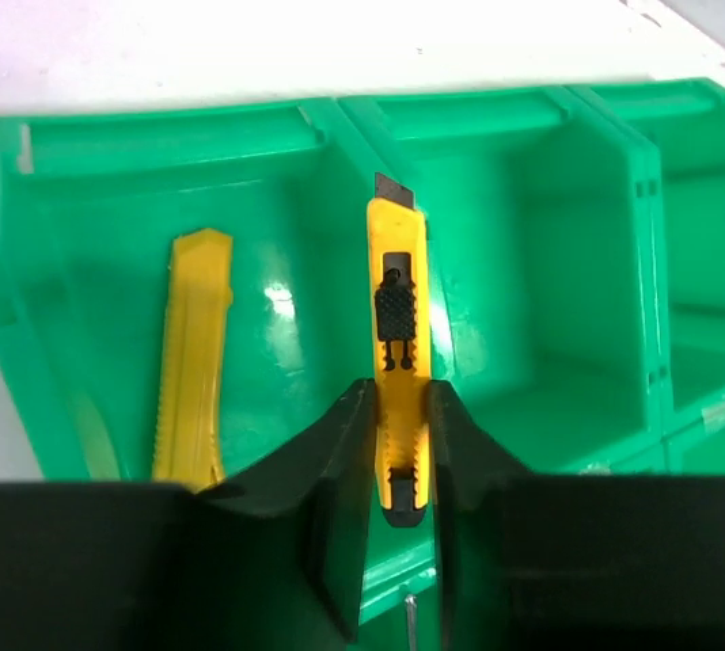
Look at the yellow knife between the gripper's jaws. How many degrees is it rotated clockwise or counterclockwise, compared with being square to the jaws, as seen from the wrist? 0 deg
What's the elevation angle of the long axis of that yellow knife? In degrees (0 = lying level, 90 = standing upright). 7 deg
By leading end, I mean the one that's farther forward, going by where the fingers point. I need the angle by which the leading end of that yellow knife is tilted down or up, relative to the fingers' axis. up by 55 deg
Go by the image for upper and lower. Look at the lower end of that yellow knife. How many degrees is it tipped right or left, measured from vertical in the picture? right by 1 deg
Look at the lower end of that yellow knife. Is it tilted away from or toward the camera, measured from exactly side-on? away from the camera
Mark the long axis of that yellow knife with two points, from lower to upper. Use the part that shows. (405, 525) and (397, 173)
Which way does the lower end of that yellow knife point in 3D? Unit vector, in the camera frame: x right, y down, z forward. [0.04, 0.97, 0.26]
